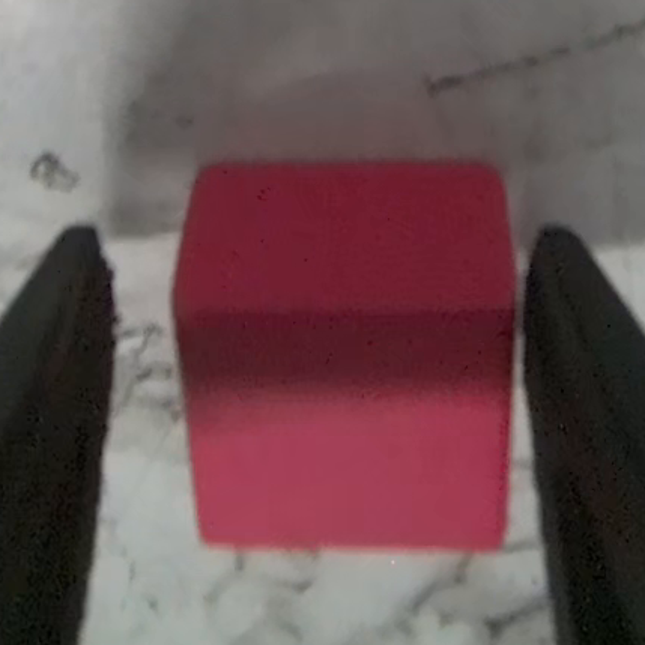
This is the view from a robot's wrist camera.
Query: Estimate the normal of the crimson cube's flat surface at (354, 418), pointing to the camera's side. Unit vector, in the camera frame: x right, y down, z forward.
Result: x=-0.03, y=0.73, z=-0.69
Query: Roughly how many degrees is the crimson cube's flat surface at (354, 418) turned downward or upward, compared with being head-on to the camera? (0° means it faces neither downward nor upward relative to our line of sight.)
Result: Downward by 50 deg.
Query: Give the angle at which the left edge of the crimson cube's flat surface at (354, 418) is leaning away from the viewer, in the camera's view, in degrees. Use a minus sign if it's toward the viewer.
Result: 1
